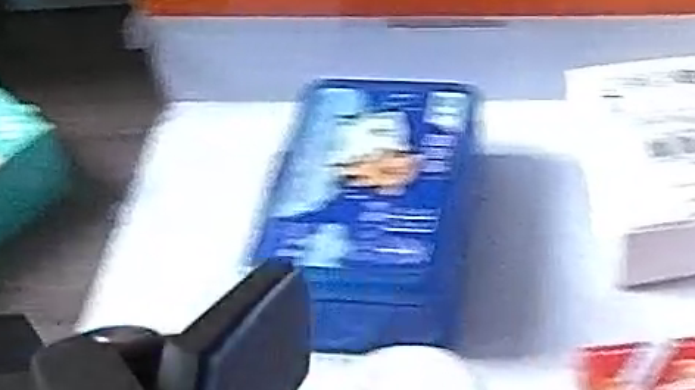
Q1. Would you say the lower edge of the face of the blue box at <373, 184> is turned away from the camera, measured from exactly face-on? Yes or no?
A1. No.

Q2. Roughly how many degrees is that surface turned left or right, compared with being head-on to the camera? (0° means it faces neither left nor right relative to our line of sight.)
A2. Left by 9°.

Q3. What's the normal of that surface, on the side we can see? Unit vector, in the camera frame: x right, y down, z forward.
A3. (-0.13, -0.70, -0.70)

